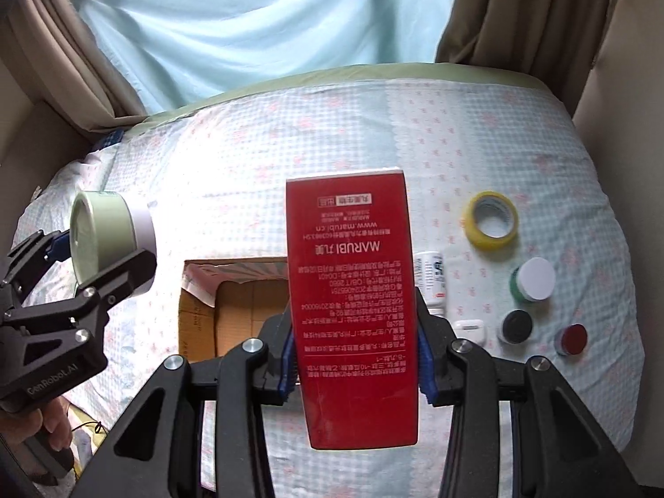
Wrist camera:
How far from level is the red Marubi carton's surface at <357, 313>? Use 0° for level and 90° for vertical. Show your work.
Normal (right, down, forward): (-0.12, -0.05, -0.99)
Up: (-0.20, -0.31, -0.93)
Result: 16 degrees
